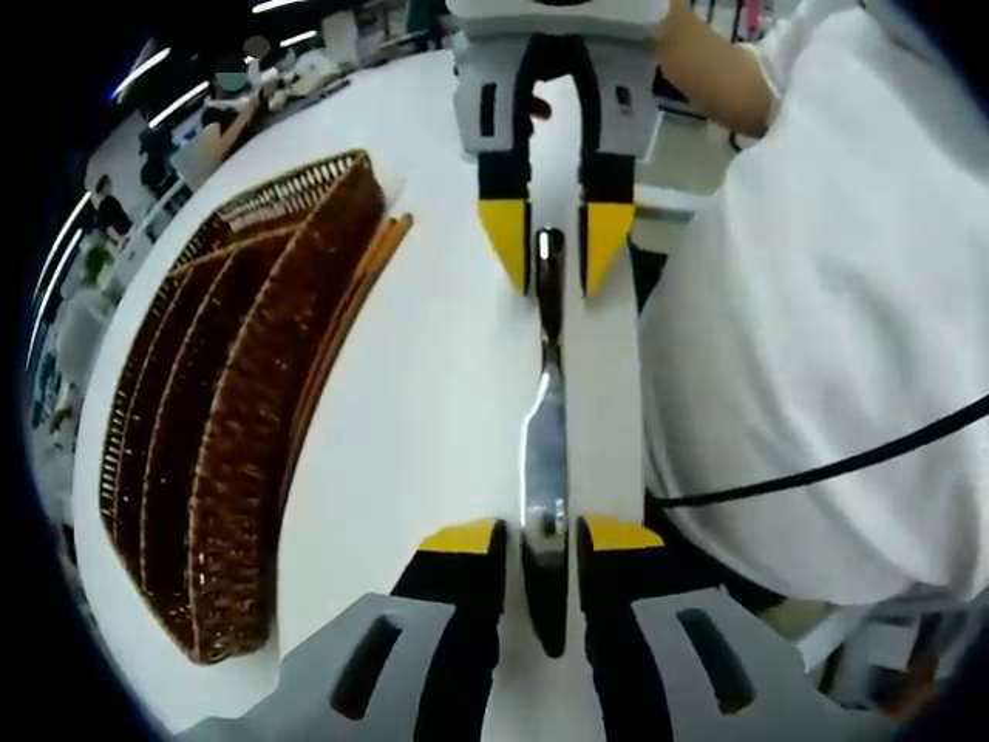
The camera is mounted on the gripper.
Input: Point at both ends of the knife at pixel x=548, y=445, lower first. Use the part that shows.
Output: x=540, y=657 and x=547, y=229
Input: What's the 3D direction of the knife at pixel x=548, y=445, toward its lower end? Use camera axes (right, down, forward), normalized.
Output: (-0.07, 0.90, -0.44)
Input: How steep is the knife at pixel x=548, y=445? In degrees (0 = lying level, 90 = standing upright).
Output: 1°
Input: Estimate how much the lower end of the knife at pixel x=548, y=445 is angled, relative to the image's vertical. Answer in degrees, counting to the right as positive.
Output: -1
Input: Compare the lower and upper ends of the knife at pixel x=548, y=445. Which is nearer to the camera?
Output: lower
